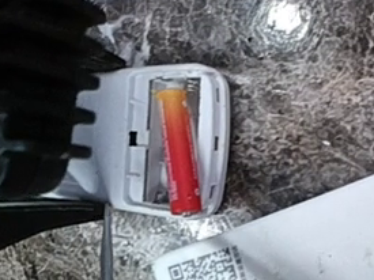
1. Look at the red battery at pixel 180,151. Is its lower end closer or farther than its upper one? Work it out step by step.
Ends: lower 186,215; upper 172,88
Axis, upper to lower (right, down, forward): x=0.11, y=0.95, z=-0.30
Result: closer
